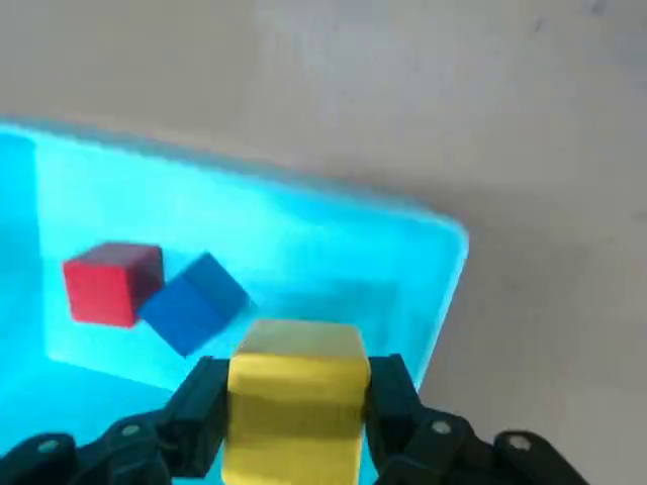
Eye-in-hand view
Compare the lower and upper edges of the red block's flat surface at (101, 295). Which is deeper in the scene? Lower.
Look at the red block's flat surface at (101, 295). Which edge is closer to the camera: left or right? Right.
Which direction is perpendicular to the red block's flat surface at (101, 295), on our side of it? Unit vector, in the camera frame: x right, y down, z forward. (-0.10, 0.30, -0.95)
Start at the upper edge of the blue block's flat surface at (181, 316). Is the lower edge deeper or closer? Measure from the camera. Deeper.
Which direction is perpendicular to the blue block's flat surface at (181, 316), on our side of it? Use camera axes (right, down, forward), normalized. (0.02, 0.22, -0.98)
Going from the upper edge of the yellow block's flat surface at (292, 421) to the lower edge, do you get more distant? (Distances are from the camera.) Yes.
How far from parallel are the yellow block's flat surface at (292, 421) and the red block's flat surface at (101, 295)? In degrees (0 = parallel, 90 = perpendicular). 12 degrees.
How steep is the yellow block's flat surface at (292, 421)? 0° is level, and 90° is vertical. 13 degrees.
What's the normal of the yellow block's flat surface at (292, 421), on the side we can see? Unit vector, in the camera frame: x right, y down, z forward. (-0.01, 0.11, -0.99)
